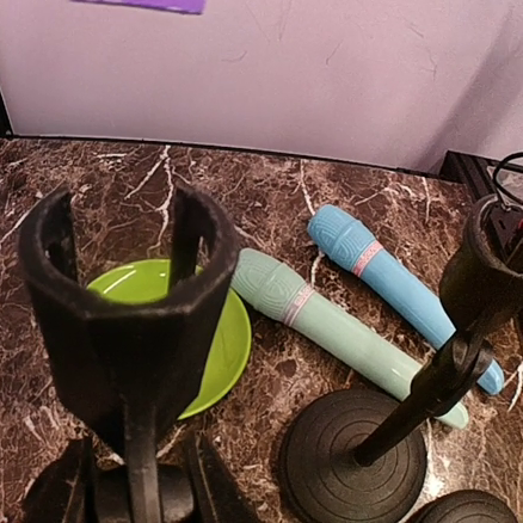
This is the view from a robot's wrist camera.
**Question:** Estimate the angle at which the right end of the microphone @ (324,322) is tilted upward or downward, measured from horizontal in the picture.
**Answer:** 35° downward

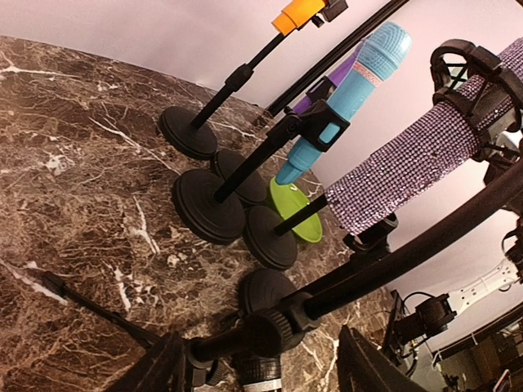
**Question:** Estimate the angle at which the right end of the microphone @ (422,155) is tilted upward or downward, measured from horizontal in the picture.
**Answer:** 37° upward

